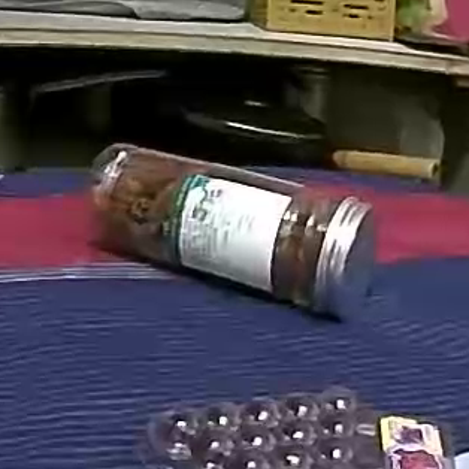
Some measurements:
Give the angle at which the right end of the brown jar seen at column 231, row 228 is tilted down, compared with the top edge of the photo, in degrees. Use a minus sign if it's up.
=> 17
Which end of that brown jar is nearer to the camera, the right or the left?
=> right
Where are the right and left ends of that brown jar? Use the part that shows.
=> column 372, row 273 and column 88, row 187
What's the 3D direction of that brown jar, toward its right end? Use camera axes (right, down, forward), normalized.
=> x=0.87, y=0.26, z=-0.41
